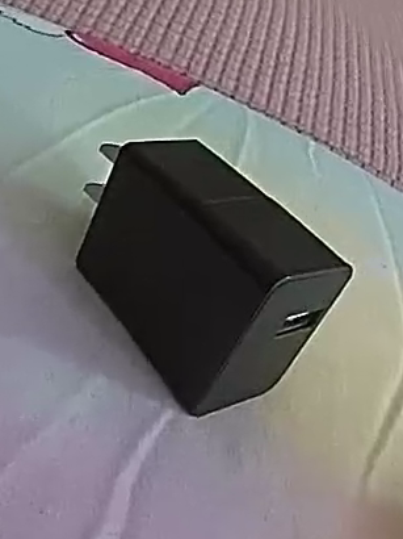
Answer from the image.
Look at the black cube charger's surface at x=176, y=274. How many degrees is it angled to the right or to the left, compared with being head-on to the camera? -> 44° to the left.
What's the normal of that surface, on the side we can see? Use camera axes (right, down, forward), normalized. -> (-0.67, 0.07, -0.74)
